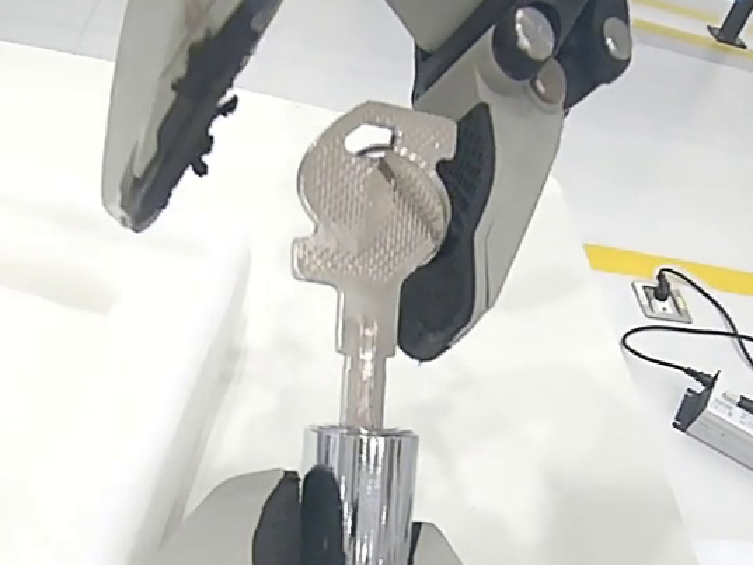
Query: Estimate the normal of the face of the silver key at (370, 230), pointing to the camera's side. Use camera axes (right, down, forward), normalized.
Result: [0.17, -0.16, -0.97]
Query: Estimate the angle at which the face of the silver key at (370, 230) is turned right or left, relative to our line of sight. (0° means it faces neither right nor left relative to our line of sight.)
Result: Right by 10°.
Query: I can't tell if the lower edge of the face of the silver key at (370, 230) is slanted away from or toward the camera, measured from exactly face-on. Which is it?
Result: Toward the camera.
